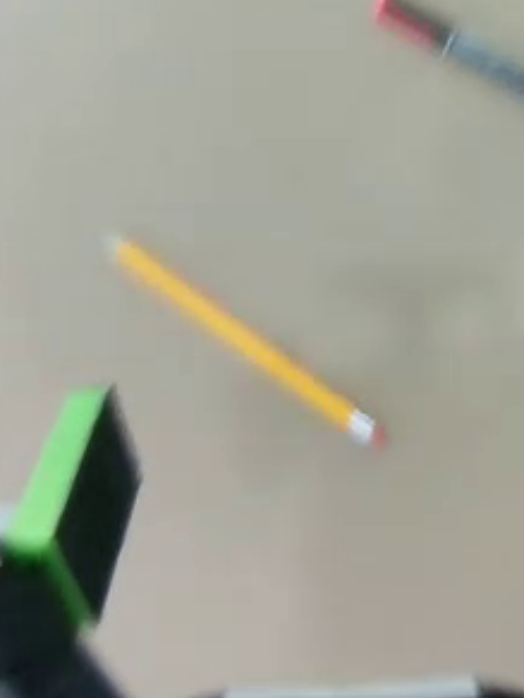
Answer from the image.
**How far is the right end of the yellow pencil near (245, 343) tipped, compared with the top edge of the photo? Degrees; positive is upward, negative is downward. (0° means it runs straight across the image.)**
-36

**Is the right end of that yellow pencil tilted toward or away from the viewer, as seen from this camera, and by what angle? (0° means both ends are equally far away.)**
toward by 13°

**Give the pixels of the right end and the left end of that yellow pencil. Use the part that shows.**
(385, 441) and (109, 240)

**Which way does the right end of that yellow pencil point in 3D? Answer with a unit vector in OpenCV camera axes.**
[0.79, 0.58, -0.19]

